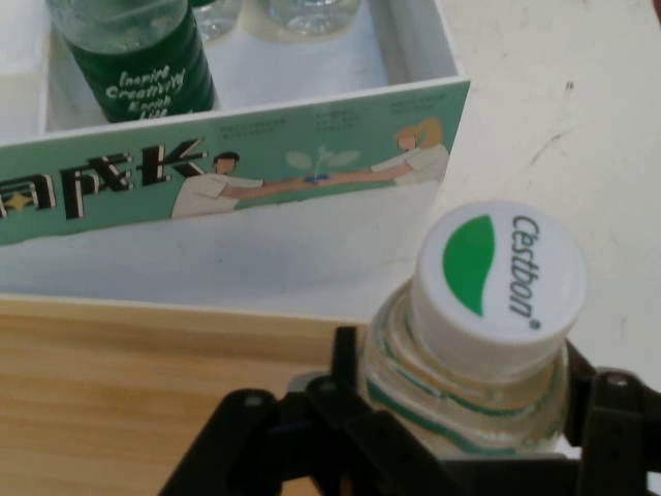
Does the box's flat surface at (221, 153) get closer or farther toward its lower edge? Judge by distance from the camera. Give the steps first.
Normal (right, down, forward): (0.16, 0.87, -0.46)
Result: Farther
